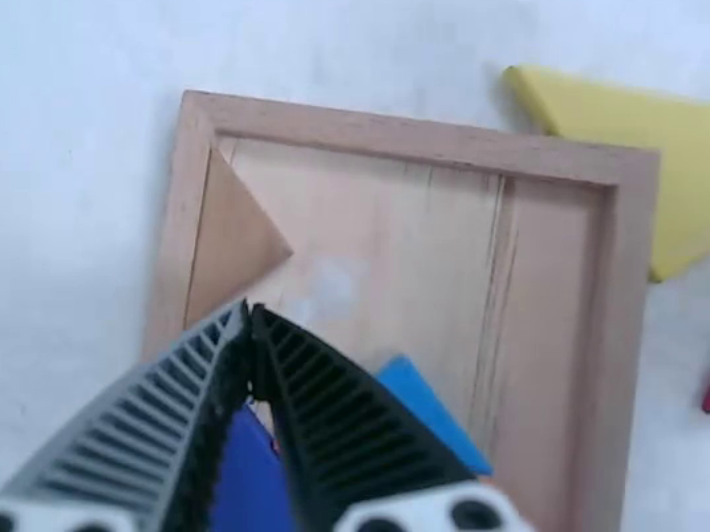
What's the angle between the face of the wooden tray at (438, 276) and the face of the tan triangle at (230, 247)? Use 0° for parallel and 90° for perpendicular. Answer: 1 deg
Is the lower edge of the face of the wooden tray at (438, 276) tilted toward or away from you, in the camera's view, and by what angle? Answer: Away by 1 deg
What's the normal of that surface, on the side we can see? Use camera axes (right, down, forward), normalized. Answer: [0.02, 0.00, -1.00]
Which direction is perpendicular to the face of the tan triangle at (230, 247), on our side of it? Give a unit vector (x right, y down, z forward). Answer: [0.02, -0.01, -1.00]
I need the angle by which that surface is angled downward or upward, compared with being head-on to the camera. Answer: Up by 3 deg
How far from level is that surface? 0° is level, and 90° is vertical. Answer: 1 deg
